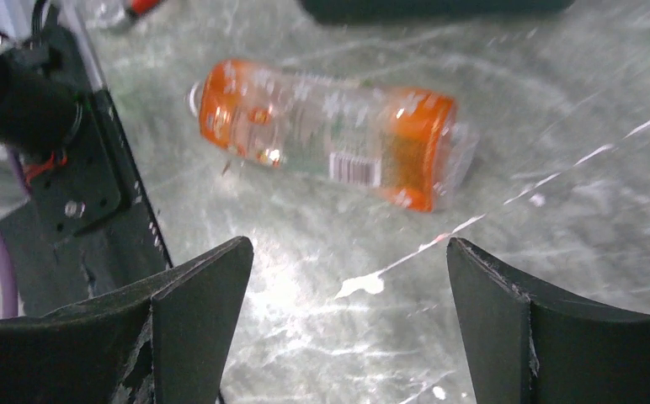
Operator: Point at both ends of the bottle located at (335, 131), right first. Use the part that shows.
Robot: (470, 164) and (188, 95)
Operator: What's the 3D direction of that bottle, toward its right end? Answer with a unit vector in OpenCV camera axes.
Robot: (0.89, 0.28, -0.37)
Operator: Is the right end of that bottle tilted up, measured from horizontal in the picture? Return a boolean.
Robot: false
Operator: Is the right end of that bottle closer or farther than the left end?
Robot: closer
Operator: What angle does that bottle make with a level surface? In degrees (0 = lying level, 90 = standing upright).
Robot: 5°
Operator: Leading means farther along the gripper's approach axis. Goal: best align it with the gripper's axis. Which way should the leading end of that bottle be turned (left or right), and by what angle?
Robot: turn it 67° right
